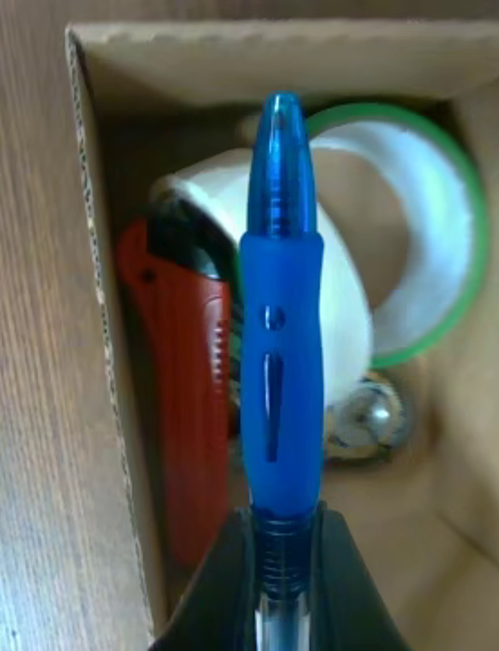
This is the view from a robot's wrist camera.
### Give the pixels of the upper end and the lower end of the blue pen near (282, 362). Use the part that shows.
(279, 93) and (285, 648)

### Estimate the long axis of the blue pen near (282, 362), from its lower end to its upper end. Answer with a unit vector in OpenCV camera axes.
[-0.02, -1.00, -0.08]

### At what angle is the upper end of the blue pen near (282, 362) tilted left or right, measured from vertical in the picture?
1 degree left

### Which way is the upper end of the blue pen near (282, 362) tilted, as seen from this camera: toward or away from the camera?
Toward

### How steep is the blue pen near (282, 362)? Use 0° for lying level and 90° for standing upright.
3 degrees

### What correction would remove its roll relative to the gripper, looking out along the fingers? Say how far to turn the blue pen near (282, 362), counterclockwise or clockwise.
Turn it 1 degree clockwise

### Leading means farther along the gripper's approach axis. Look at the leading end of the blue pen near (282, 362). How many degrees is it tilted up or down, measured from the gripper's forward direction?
70 degrees up

